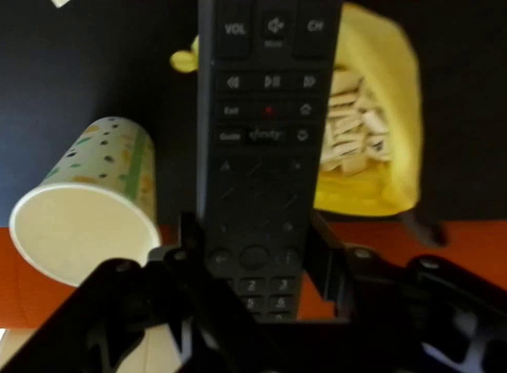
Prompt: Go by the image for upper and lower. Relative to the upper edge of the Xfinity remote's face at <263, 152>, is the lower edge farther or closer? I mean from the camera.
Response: Farther

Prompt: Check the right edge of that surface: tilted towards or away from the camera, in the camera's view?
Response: Away from the camera

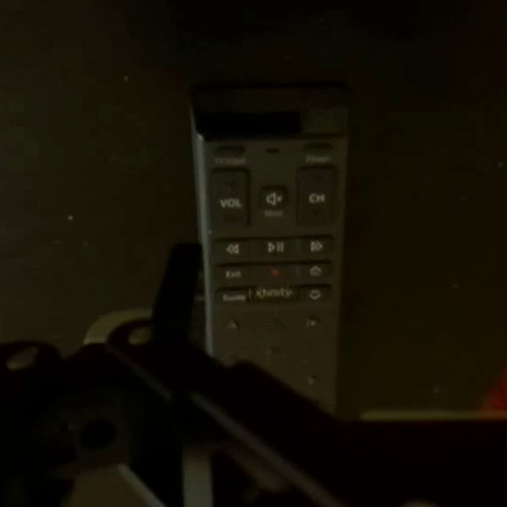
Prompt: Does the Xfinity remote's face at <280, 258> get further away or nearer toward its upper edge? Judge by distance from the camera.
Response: Nearer

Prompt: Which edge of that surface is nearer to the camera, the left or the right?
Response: The left edge

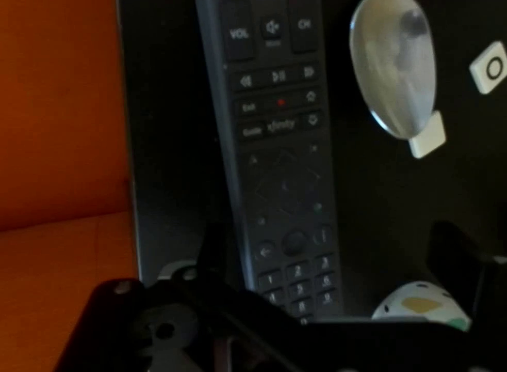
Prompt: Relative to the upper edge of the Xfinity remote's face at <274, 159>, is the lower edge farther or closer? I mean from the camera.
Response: Farther

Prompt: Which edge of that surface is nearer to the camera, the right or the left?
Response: The left edge

